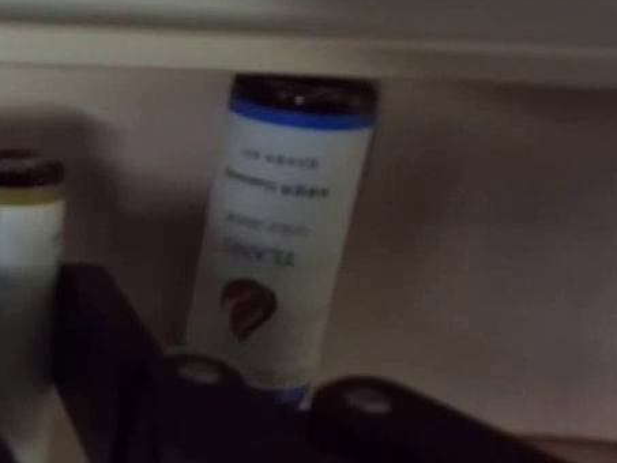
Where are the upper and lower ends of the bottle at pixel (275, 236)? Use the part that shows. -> (305, 76) and (245, 392)
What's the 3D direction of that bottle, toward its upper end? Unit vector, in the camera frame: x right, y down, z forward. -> x=0.17, y=-0.94, z=-0.28
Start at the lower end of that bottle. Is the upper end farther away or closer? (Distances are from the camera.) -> closer
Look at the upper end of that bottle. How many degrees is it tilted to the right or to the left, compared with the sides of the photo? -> 11 degrees right
